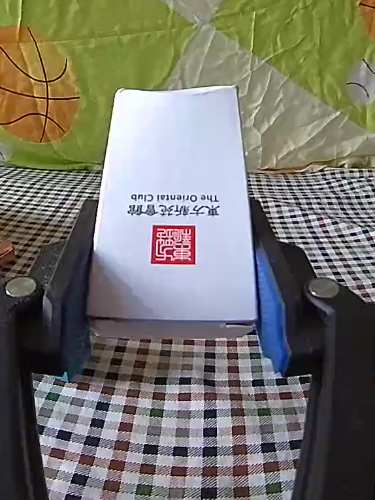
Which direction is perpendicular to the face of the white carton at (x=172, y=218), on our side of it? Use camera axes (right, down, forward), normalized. x=0.00, y=-0.35, z=-0.94
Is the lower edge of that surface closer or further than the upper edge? closer
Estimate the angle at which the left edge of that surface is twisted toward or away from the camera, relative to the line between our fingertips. away by 2°
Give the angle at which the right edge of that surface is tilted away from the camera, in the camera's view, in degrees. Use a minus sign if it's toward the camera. -2
